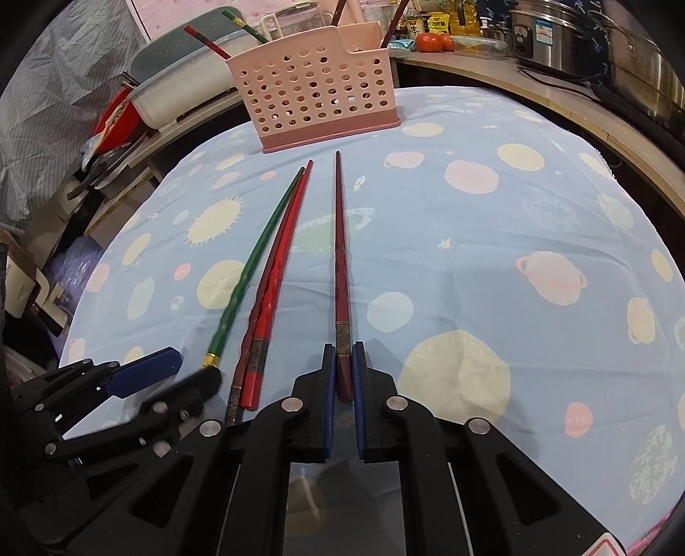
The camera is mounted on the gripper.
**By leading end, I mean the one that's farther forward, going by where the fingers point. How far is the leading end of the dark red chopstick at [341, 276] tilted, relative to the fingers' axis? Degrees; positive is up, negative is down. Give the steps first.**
Ends: upper [337, 151]; lower [345, 401]
Axis, lower to upper (right, down, forward): [-0.03, -0.78, 0.63]
Fingers: [0.01, -0.22, 0.98]
Result: 38

